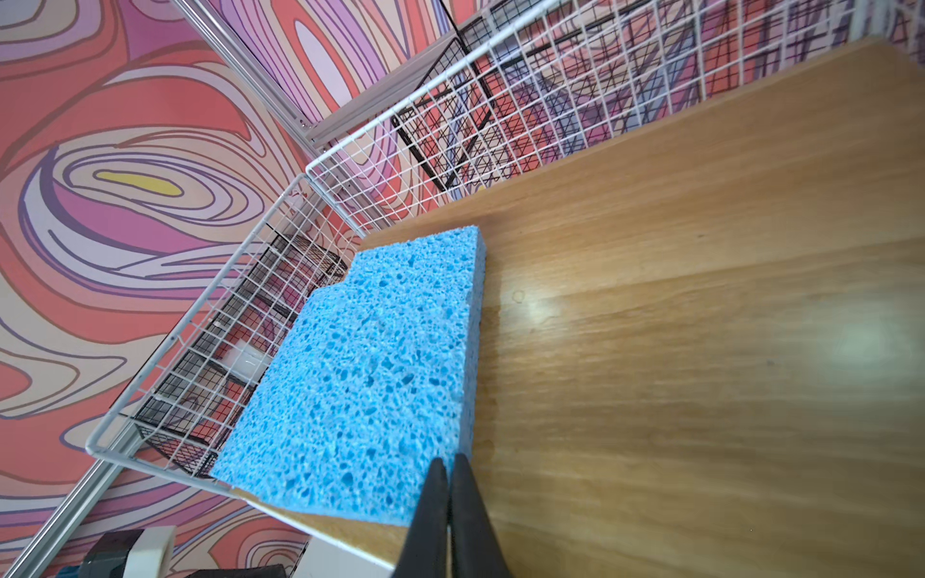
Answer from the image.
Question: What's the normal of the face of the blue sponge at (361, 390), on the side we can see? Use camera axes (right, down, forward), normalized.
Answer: (-0.47, -0.59, -0.66)

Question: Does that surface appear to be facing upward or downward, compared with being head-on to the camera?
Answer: up

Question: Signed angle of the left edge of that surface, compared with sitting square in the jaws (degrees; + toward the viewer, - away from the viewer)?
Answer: -31

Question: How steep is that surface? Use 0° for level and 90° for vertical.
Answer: 3°

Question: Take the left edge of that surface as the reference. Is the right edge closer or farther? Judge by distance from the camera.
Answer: closer

